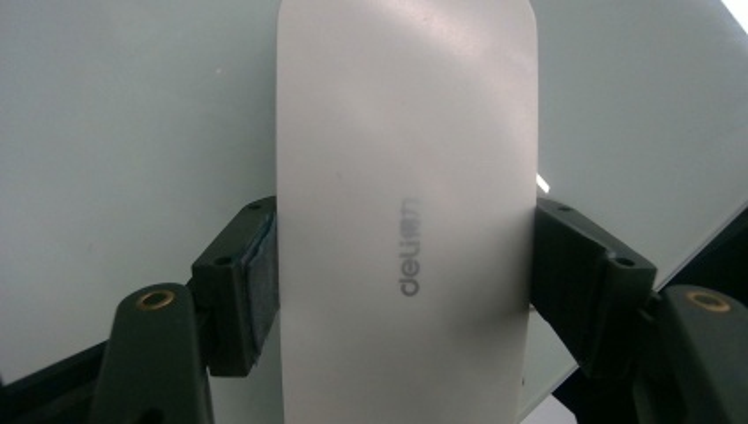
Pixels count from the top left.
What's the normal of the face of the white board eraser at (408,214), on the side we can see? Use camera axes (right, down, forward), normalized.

[0.04, 0.09, -0.99]

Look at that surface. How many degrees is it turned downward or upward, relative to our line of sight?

6 degrees downward.

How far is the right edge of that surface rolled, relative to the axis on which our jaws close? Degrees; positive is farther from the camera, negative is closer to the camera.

2

